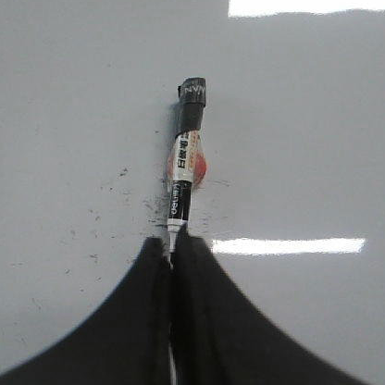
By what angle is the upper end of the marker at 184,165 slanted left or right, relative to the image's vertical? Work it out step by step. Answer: Ends: upper 194,77; lower 174,252
Result: right by 6°
